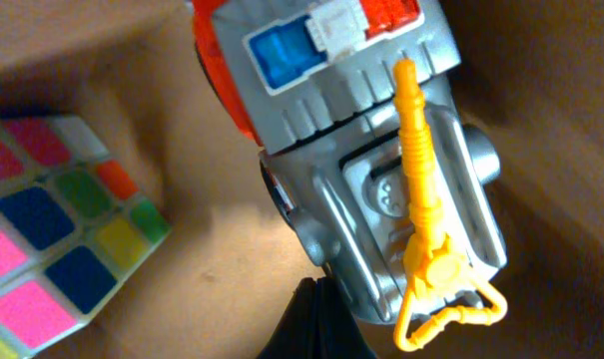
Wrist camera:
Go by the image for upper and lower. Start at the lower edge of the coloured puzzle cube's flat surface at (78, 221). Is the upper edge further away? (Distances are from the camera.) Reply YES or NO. YES
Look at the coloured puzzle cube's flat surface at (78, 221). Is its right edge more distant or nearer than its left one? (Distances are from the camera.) More distant.
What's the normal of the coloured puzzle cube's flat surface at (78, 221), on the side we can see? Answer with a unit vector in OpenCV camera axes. [0.84, -0.53, -0.13]
